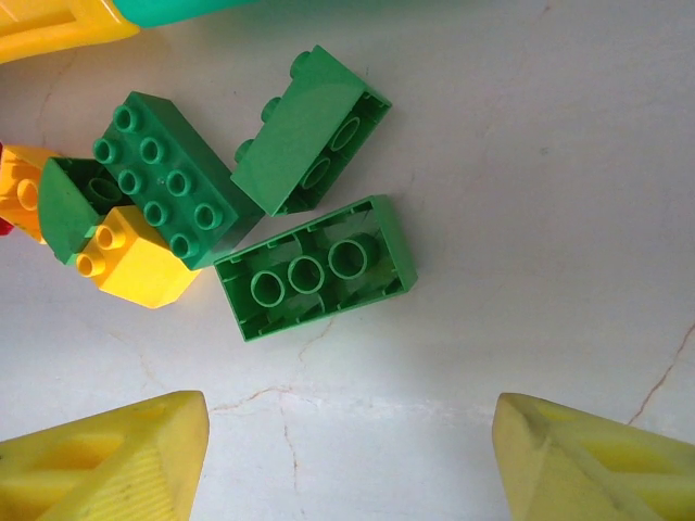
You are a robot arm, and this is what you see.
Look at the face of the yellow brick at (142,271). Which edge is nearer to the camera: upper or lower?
The upper edge.
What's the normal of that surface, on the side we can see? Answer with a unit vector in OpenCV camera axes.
(0.31, 0.66, -0.68)
